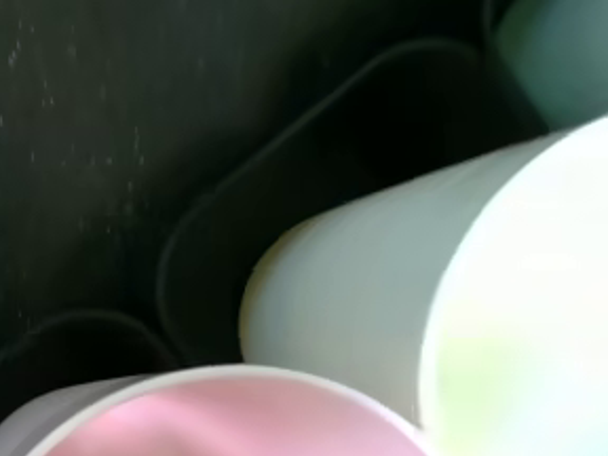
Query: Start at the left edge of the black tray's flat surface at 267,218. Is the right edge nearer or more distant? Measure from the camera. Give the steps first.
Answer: Normal (right, down, forward): [0.52, -0.10, -0.85]
Result: More distant.
